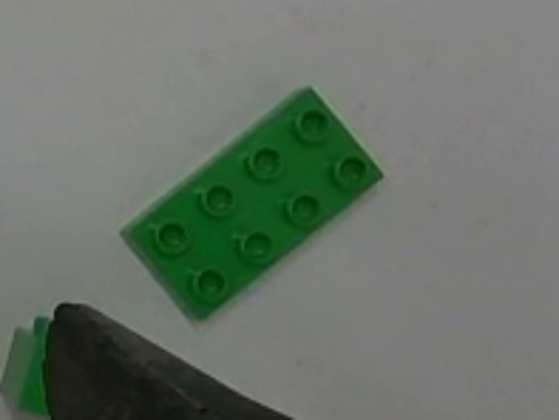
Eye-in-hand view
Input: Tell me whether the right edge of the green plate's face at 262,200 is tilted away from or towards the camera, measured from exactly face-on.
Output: Away from the camera
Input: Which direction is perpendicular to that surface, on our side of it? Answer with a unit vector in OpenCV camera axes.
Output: x=0.33, y=-0.05, z=-0.94
